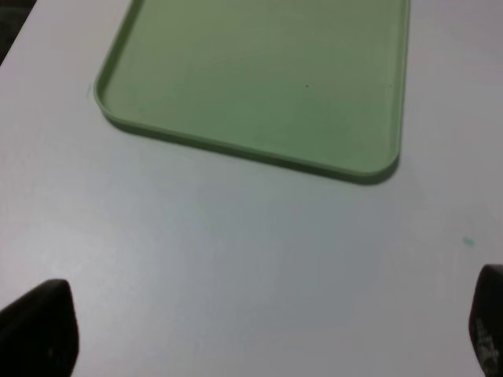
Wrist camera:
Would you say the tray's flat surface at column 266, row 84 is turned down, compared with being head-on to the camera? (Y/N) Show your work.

Normal (right, down, forward): [0.10, -0.45, -0.89]
Result: N

